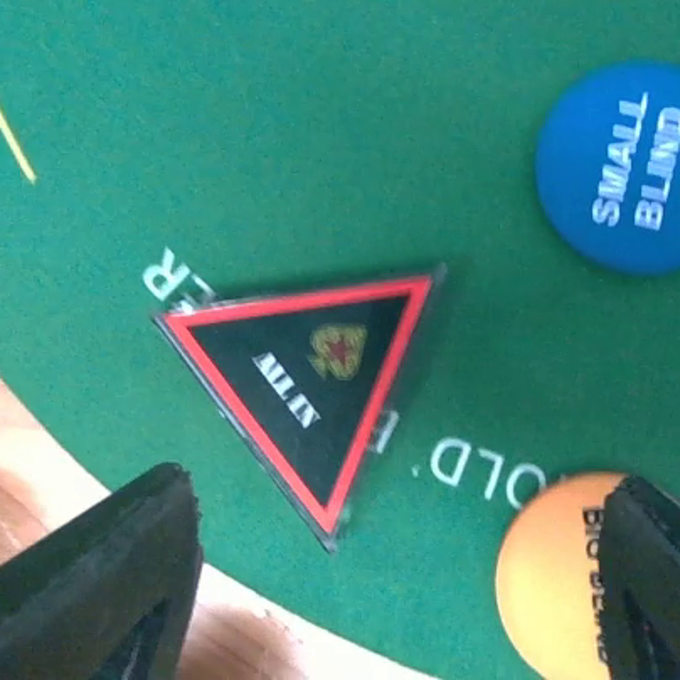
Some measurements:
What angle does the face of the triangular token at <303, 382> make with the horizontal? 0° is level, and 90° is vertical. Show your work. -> Normal (right, down, forward): [-0.09, 0.08, -0.99]
Up: [-0.14, 0.05, -0.99]
Result: 3 degrees.
